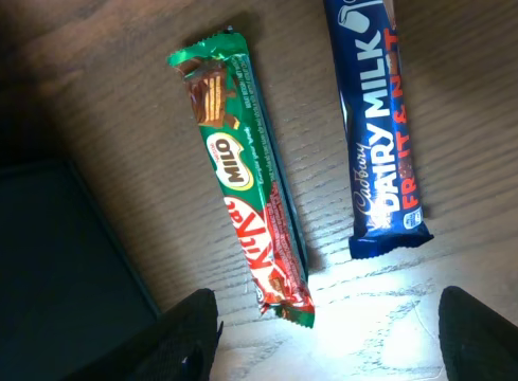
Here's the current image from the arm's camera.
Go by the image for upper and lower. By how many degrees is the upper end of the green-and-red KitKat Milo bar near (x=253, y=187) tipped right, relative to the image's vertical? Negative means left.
-17
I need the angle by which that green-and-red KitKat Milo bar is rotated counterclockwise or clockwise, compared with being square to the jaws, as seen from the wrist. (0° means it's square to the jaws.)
counterclockwise by 15 degrees
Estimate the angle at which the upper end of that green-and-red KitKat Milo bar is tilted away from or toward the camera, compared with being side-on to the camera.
toward by 10 degrees
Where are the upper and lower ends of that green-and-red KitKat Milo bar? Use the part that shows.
(x=208, y=35) and (x=297, y=331)
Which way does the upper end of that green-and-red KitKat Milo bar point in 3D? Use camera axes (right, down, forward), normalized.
[-0.28, -0.95, -0.16]
